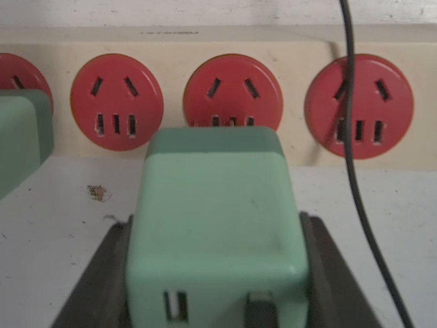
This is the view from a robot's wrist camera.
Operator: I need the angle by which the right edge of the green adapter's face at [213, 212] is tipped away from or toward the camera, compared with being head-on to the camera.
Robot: Away by 2°.
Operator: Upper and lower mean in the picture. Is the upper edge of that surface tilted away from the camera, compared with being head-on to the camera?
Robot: Yes.
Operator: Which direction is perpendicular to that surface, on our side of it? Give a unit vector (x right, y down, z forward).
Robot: x=0.03, y=-0.76, z=-0.65
